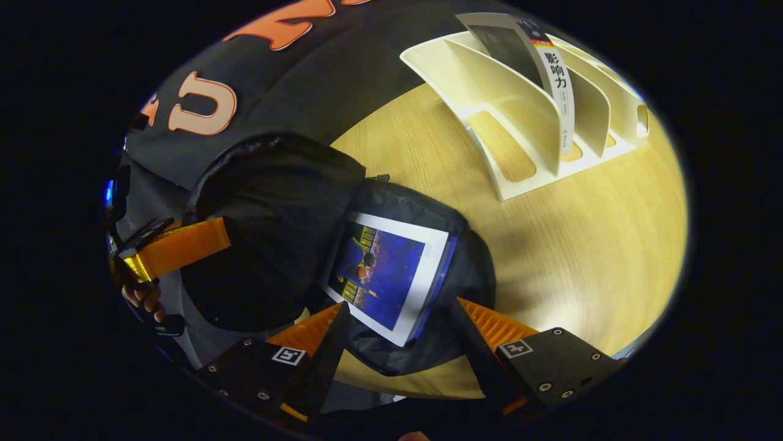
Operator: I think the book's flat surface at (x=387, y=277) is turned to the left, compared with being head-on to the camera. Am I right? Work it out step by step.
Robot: Normal (right, down, forward): [-0.59, -0.22, -0.78]
Result: yes
